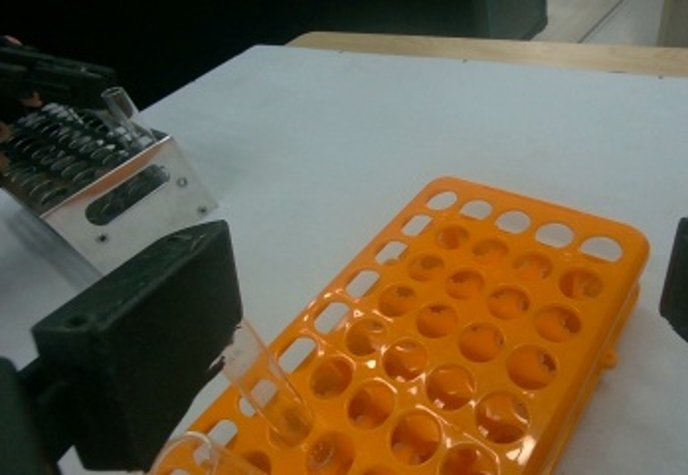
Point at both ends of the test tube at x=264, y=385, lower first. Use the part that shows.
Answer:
x=301, y=441 and x=228, y=330
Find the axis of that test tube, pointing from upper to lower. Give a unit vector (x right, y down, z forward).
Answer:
[0.22, 0.75, 0.62]
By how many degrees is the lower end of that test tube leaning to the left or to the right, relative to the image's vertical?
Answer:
right by 34 deg
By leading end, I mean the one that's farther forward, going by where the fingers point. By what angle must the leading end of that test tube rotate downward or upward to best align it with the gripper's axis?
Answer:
turn it up by 67 deg
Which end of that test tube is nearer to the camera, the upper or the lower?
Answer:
upper
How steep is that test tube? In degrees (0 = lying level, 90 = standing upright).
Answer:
83 deg
